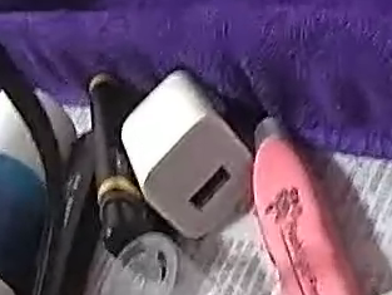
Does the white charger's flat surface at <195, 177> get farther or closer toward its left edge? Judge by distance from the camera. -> closer
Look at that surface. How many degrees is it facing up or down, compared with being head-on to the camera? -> 28° down
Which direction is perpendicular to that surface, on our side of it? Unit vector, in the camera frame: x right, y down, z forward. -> [0.26, 0.42, -0.87]
